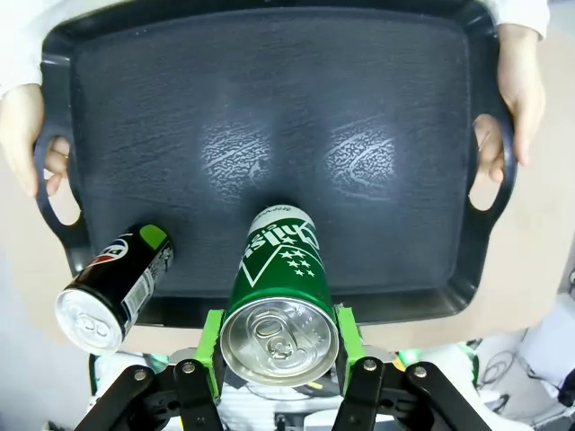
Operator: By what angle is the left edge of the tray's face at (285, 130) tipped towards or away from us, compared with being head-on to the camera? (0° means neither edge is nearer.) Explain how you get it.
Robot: Normal (right, down, forward): (0.01, 0.32, -0.95)
Result: 0°.
